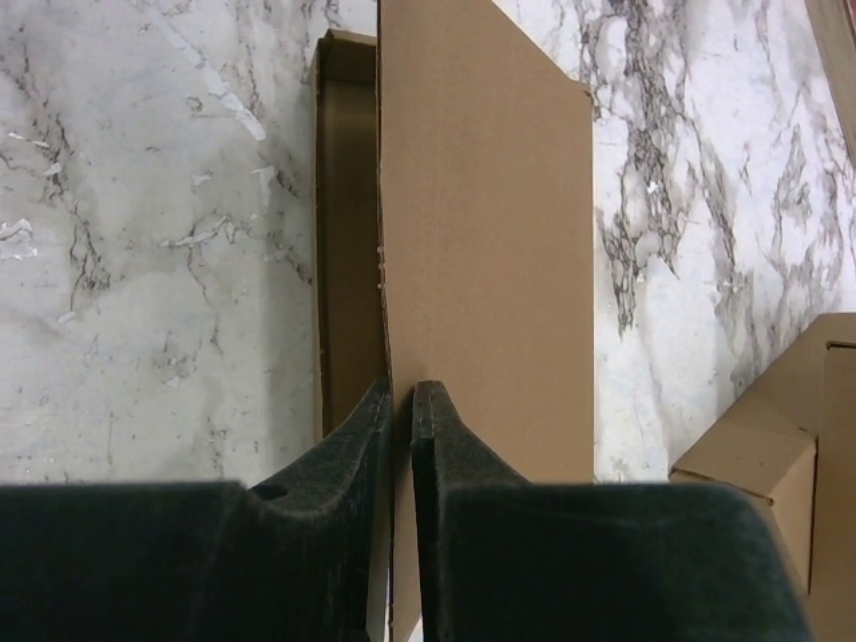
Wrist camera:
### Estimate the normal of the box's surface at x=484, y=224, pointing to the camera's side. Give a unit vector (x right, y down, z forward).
[0.79, 0.02, -0.61]

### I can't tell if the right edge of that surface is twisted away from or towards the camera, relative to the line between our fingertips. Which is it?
away from the camera

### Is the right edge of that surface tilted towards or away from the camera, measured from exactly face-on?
away from the camera

